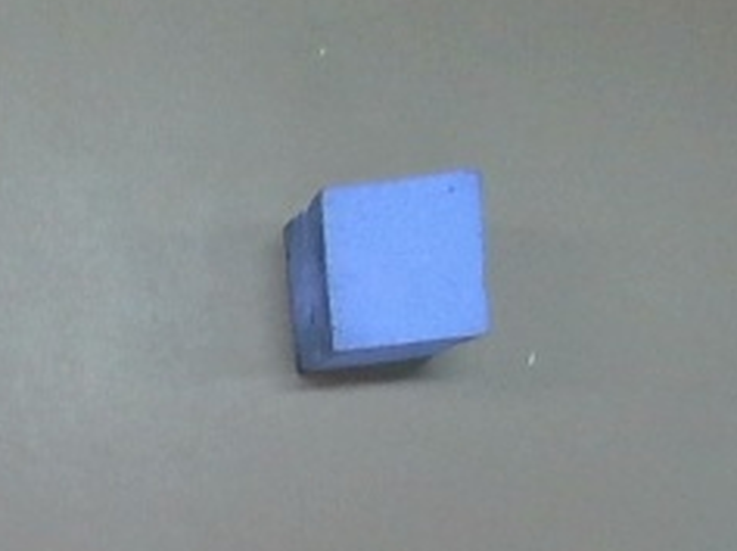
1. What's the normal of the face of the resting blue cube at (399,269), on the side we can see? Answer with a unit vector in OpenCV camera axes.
[0.22, -0.15, -0.96]
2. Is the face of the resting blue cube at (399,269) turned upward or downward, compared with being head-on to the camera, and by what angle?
9 degrees upward.
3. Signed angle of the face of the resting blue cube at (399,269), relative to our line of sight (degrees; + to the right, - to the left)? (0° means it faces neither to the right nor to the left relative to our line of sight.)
14
